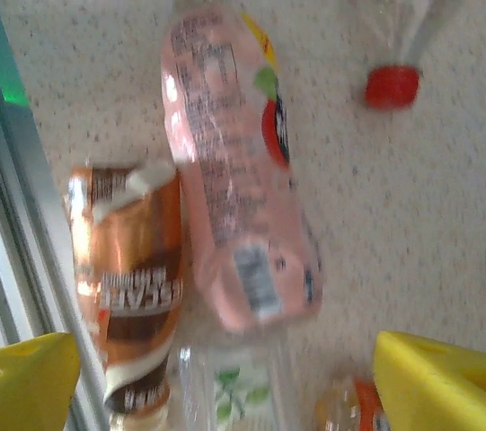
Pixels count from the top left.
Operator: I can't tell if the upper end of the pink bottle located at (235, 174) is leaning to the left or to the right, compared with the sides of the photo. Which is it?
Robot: to the left
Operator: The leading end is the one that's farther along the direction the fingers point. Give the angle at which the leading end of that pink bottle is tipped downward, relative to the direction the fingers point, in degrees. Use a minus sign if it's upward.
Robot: -62
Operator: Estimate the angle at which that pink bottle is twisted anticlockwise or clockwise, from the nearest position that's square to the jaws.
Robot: 11 degrees anticlockwise
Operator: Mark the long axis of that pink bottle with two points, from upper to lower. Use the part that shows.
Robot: (203, 4) and (263, 328)
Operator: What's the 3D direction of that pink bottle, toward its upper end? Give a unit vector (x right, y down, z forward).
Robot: [-0.18, -0.98, 0.03]
